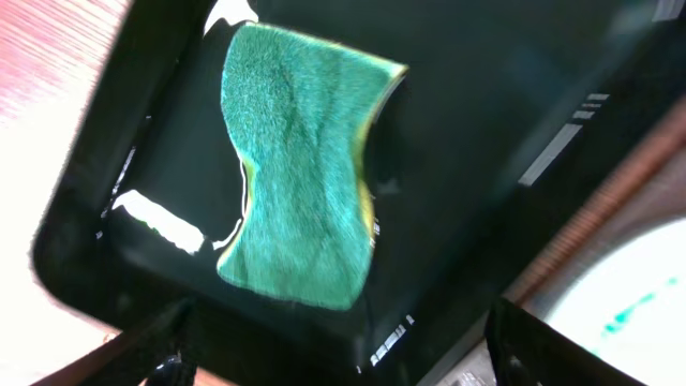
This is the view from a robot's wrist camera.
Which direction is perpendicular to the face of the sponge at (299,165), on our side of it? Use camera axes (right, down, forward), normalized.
(0.01, 0.34, -0.94)
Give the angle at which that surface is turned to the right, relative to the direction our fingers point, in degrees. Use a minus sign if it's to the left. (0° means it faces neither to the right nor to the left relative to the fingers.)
1
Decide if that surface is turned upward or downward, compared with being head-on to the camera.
Downward
